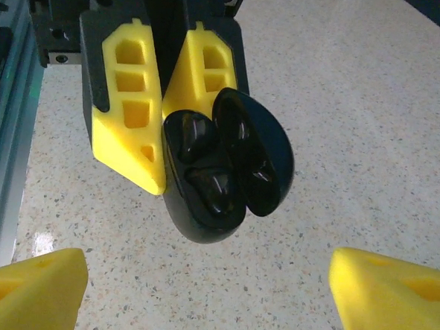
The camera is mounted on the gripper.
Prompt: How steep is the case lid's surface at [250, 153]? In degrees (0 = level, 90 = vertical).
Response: 74°

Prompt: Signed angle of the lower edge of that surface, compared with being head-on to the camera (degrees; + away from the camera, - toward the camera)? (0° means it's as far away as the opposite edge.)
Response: 8

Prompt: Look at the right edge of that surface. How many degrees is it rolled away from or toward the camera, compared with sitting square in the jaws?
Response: 59° toward

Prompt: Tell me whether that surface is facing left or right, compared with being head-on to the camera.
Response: Left

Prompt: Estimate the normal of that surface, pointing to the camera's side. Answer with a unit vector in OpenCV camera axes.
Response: (-0.83, 0.11, -0.54)

